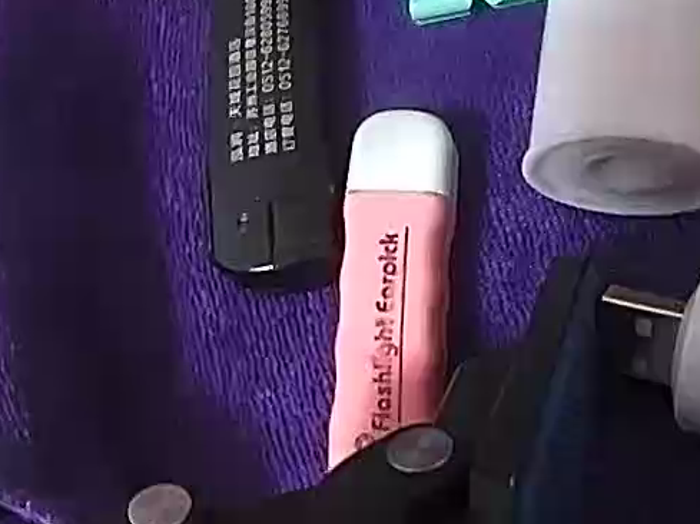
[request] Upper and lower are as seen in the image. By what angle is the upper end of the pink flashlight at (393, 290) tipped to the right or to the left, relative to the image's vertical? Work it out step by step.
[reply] Ends: upper (411, 109); lower (384, 471)
Result: right by 4 degrees
